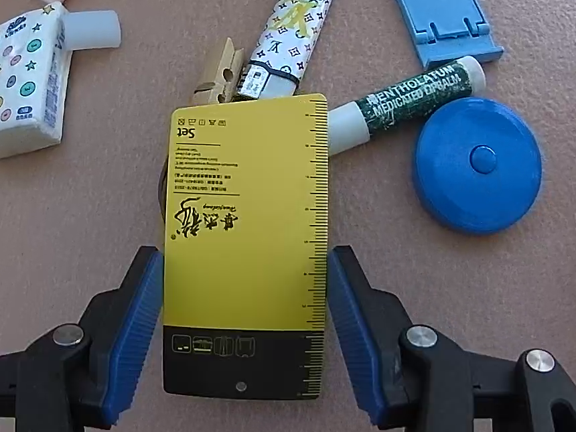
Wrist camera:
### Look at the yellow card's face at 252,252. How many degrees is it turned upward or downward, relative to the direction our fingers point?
26 degrees up.

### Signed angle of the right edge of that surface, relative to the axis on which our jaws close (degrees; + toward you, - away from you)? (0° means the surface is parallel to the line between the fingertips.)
2

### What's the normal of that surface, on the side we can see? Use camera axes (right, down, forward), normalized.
(0.07, -0.04, -1.00)

